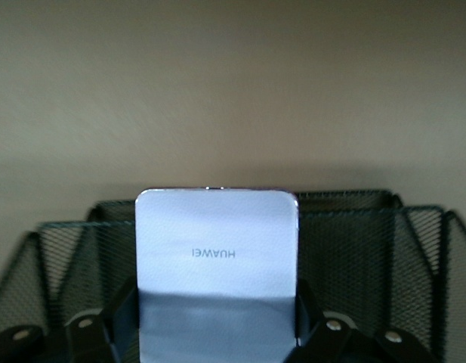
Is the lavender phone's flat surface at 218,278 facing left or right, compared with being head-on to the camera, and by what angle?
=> 10 degrees left
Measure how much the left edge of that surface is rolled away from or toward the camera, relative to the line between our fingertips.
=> 6 degrees away
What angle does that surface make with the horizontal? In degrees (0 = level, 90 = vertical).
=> 8 degrees
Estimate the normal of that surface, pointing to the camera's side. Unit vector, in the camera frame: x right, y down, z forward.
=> x=-0.11, y=0.01, z=-0.99
